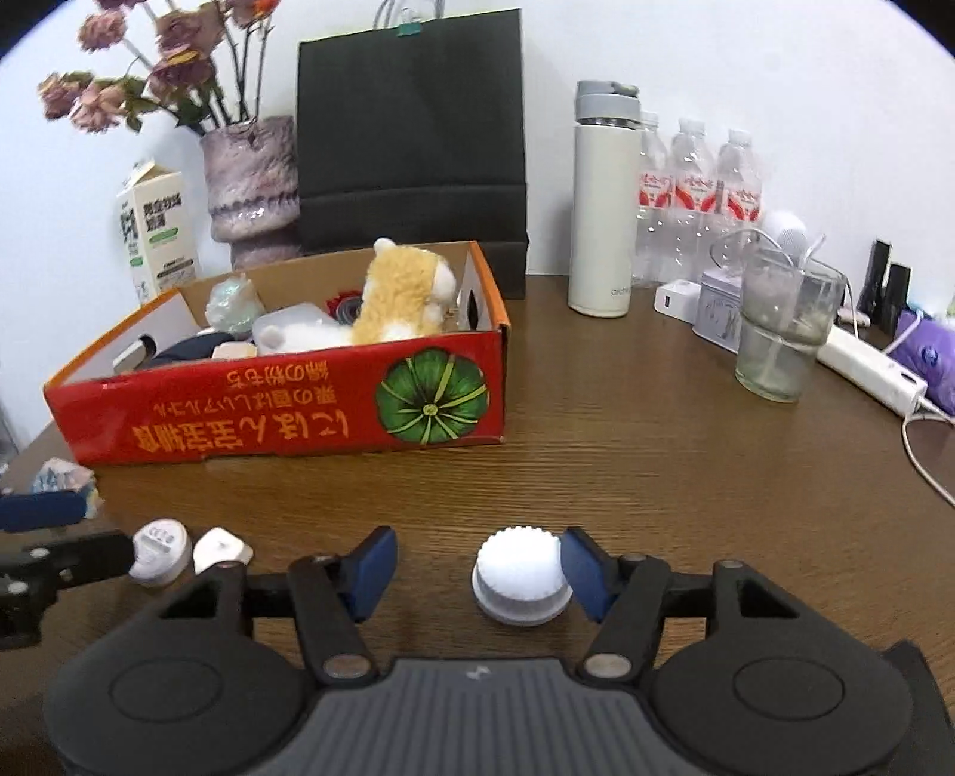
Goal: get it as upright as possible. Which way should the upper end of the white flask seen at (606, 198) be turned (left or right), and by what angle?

Turn it right by 1 degree

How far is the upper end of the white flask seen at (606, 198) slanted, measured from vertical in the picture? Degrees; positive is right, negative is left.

2

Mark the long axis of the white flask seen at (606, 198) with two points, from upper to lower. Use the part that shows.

(606, 81) and (599, 317)

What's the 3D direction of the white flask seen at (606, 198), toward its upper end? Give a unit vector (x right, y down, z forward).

x=-0.04, y=-0.87, z=-0.48

